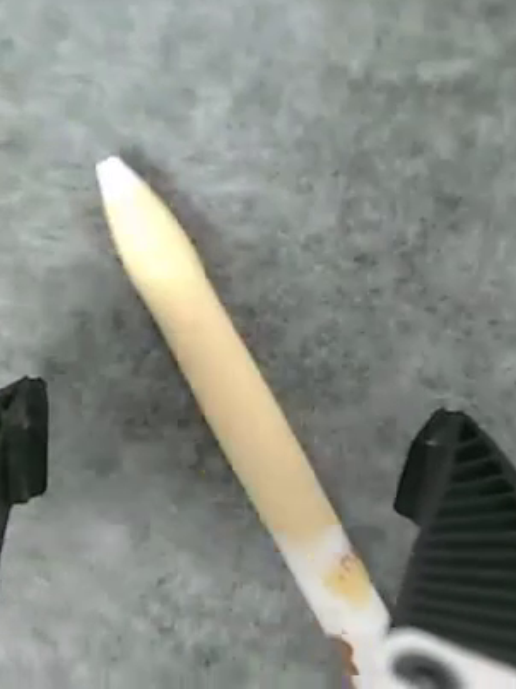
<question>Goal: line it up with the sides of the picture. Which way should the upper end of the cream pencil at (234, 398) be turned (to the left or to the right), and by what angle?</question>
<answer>turn it to the right by 28°</answer>
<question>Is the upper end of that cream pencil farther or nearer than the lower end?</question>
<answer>nearer</answer>
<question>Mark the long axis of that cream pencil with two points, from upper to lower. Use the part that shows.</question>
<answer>(105, 158) and (386, 679)</answer>
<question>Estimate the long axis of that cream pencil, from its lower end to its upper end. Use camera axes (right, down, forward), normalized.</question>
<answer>x=-0.46, y=-0.87, z=-0.19</answer>
